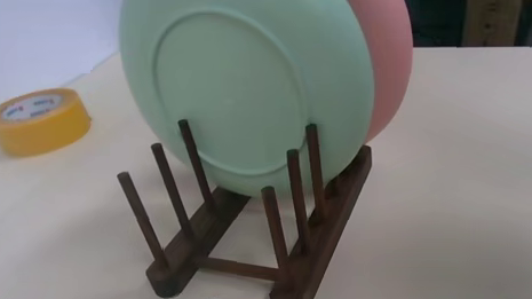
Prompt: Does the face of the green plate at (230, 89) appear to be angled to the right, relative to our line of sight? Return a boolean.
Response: False

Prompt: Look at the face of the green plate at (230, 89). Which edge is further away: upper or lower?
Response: The lower edge.

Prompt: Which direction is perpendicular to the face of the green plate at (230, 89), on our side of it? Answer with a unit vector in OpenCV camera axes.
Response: (-0.38, 0.49, -0.78)

